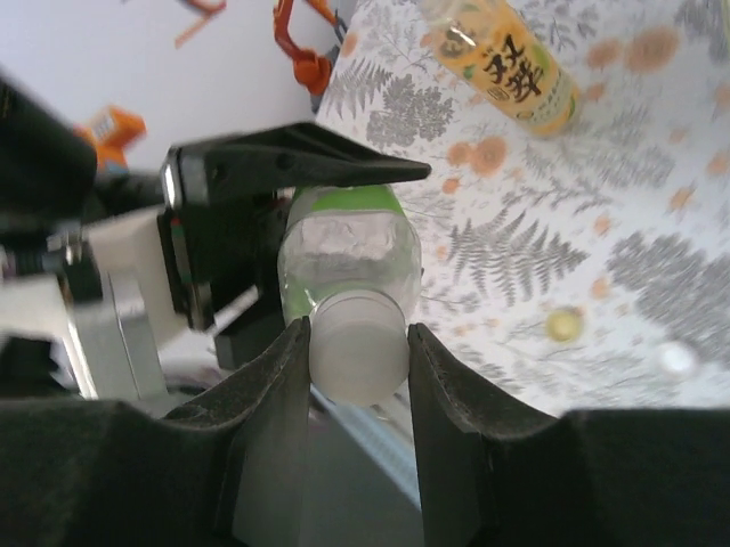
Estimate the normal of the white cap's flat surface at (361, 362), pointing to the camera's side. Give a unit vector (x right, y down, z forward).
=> (0.10, 0.19, -0.98)
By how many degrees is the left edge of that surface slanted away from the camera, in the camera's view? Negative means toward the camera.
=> -6
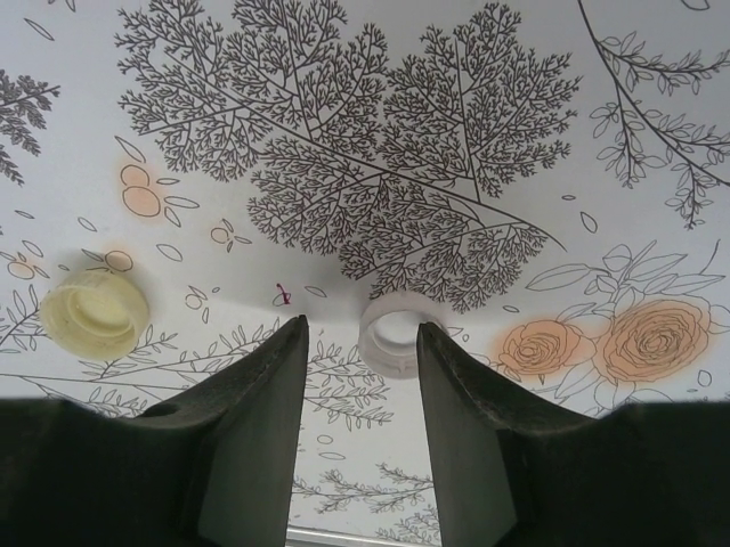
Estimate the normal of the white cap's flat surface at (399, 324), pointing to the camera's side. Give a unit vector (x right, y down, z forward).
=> (0.02, 0.51, -0.86)
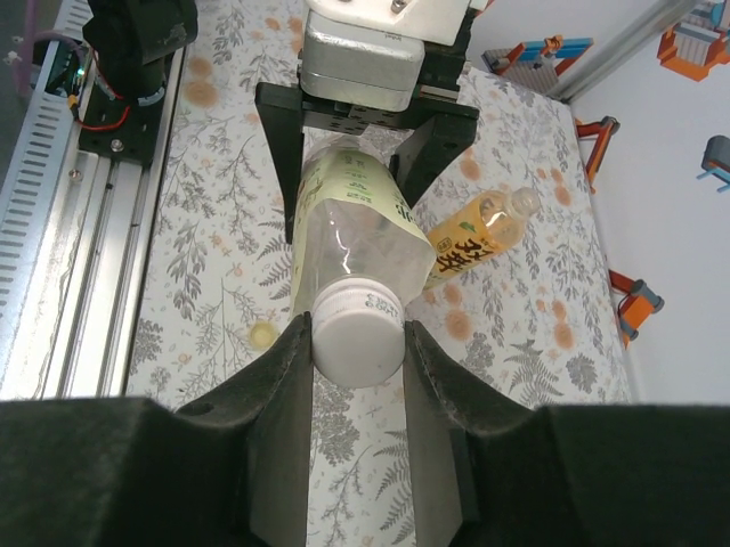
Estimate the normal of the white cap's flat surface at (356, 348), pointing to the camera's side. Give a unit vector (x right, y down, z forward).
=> (0.10, 0.41, -0.91)
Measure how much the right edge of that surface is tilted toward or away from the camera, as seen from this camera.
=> away by 6 degrees
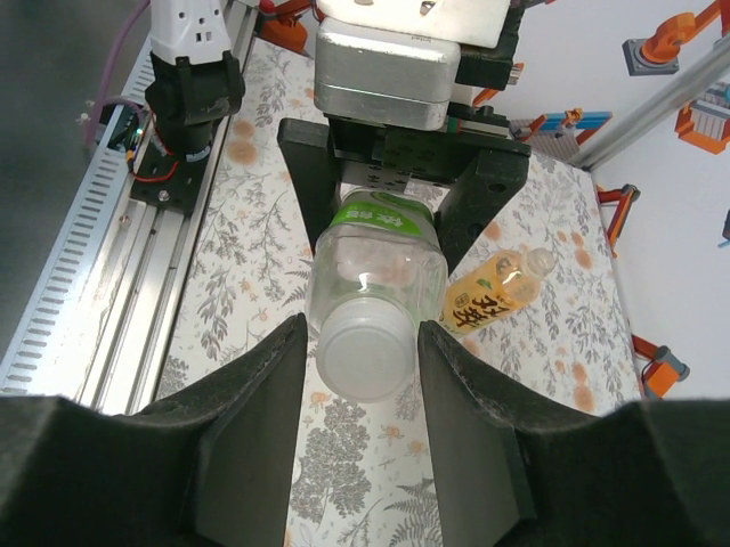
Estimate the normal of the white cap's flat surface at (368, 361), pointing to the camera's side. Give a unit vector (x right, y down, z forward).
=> (-0.01, 0.33, -0.94)
